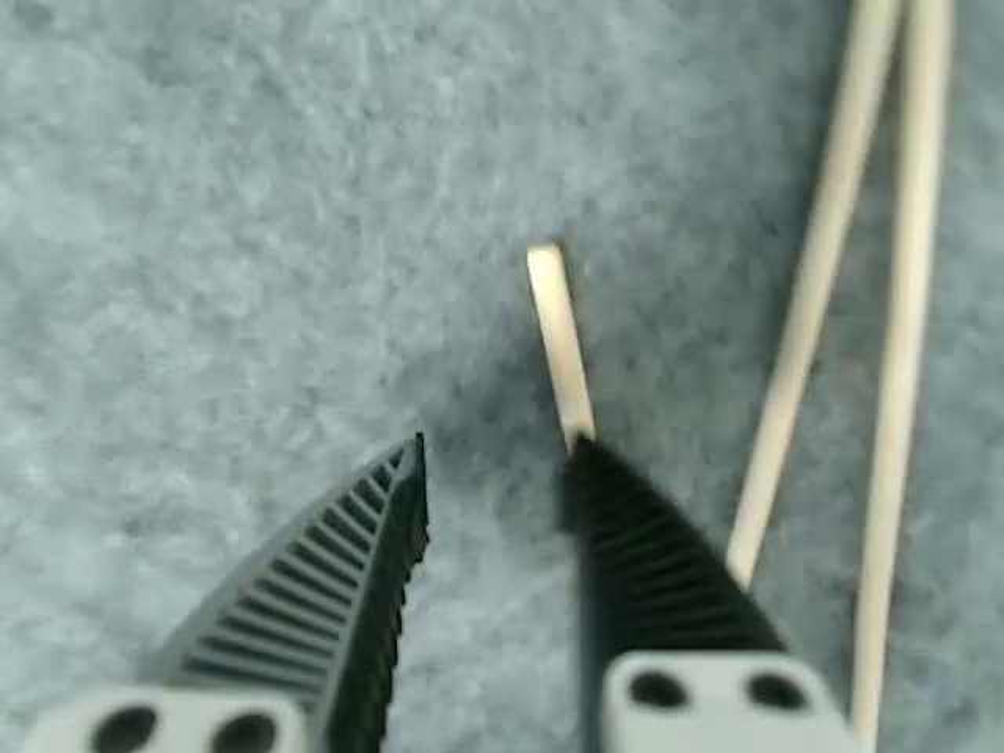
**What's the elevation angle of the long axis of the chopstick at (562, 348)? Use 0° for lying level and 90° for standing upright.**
1°.

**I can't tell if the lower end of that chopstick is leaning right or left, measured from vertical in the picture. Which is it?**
Right.

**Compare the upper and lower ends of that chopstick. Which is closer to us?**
The upper end.

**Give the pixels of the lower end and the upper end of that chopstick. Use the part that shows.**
(582, 450) and (542, 245)

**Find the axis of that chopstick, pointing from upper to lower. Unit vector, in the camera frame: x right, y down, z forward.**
(0.21, 0.91, 0.36)

